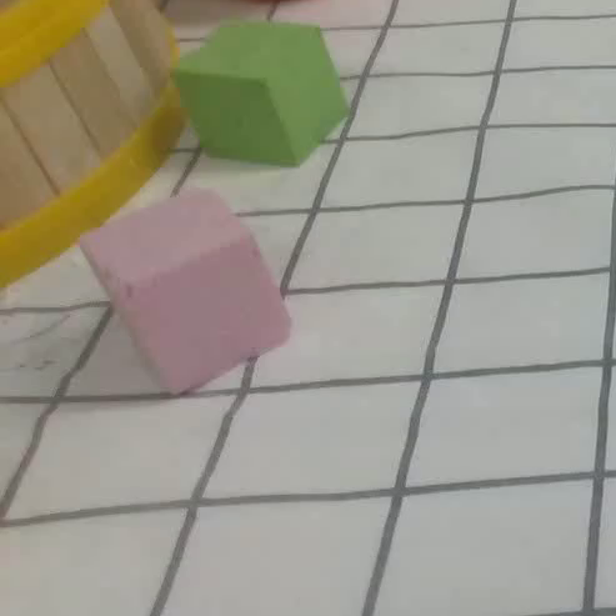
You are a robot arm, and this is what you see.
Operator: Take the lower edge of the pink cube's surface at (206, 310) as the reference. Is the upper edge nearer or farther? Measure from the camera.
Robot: Nearer.
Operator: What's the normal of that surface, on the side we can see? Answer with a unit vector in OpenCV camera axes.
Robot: (0.37, 0.48, -0.80)
